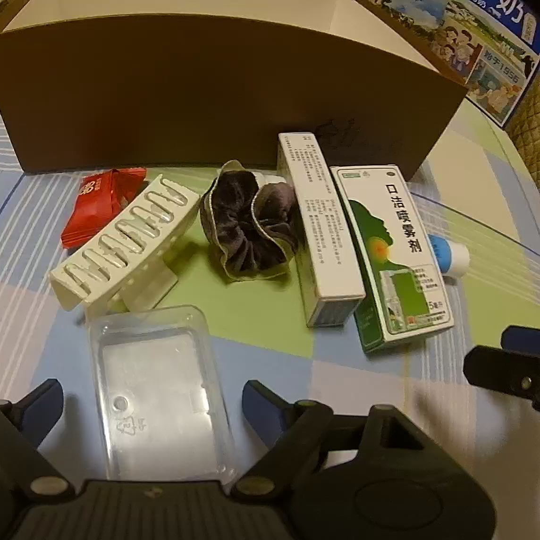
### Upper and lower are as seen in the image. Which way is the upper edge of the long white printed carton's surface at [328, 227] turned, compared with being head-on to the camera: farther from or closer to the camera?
farther

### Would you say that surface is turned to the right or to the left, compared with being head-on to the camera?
right

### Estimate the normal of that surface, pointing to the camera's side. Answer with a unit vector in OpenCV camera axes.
x=0.12, y=-0.48, z=-0.87

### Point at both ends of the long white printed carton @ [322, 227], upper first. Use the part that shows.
[293, 130] and [342, 326]

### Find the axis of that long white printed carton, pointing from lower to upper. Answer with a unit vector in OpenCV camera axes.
x=-0.12, y=-0.89, z=0.44

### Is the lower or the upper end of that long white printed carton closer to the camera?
lower

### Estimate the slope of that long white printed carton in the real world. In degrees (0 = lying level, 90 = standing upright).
4 deg

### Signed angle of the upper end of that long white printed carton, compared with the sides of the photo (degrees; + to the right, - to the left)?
-14

